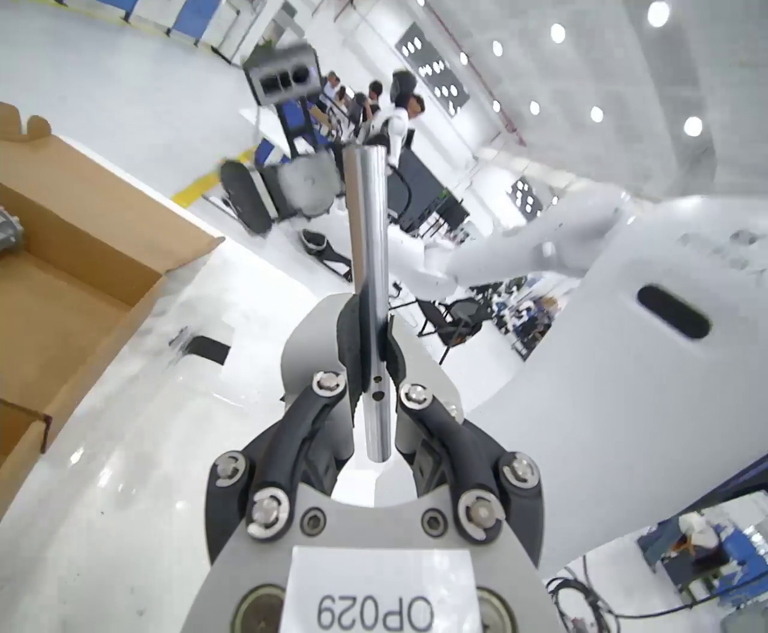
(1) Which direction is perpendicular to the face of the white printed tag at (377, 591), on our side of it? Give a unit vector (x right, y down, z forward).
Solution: [0.06, -0.80, -0.60]
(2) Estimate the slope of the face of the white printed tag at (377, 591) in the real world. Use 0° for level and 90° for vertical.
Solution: 42 degrees.
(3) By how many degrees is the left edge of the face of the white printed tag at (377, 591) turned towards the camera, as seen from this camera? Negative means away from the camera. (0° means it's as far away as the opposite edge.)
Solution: 2
